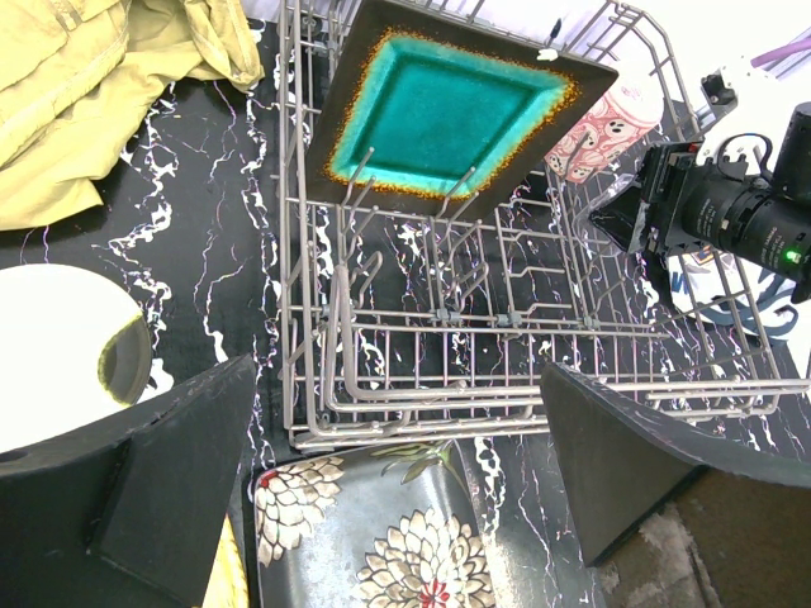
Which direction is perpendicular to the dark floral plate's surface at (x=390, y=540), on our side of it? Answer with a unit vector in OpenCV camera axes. [0.35, -0.37, -0.86]
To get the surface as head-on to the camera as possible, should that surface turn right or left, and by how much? turn it left by 19 deg
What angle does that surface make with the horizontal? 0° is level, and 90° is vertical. 3 deg
